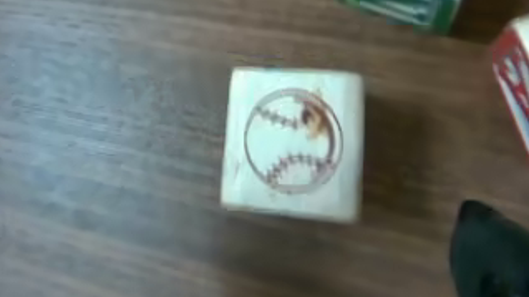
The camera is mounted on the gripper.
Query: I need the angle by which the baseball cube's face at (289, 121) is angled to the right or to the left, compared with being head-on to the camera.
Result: 7° left
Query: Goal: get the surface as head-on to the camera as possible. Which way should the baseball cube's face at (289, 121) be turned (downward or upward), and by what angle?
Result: turn it 4° down
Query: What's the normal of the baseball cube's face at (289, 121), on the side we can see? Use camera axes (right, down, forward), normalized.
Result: [-0.16, -0.02, -0.99]
